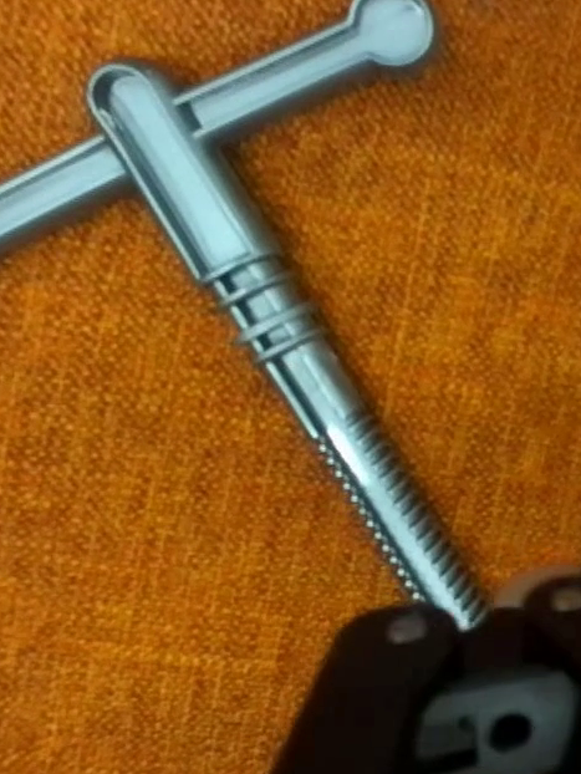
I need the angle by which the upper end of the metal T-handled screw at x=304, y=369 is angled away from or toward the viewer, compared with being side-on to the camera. away by 1 deg
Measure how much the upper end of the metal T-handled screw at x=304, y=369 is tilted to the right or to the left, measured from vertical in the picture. left by 33 deg
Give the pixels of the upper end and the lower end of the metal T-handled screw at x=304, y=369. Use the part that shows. x=109, y=64 and x=469, y=626
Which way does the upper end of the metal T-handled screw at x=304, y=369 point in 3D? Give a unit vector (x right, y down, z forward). x=-0.50, y=-0.87, z=0.00
